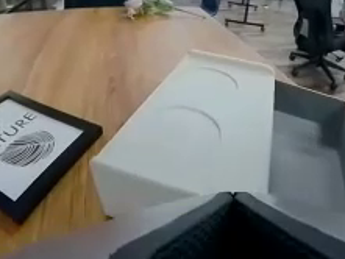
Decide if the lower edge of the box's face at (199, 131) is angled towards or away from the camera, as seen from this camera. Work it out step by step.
Normal (right, down, forward): (0.01, -0.74, -0.68)
Result: towards
